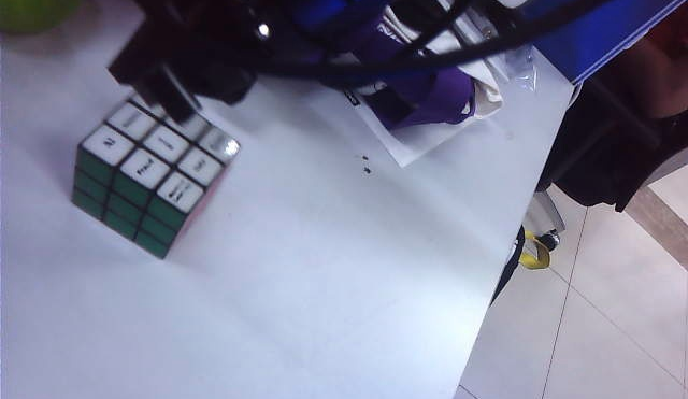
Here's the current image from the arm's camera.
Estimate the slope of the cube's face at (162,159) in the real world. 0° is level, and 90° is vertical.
0°
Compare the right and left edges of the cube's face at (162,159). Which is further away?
the right edge
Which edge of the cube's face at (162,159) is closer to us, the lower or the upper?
the lower edge
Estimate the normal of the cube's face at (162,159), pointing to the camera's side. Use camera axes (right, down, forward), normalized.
(0.48, -0.47, -0.74)
